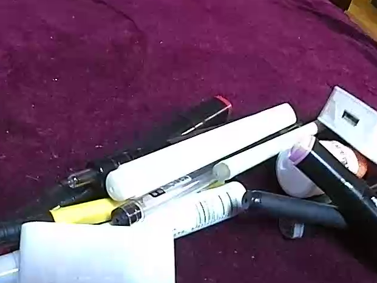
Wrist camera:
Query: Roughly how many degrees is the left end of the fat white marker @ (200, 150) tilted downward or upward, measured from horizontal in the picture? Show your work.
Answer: Ends: left (107, 191); right (293, 110)
Result: Down by 24 degrees
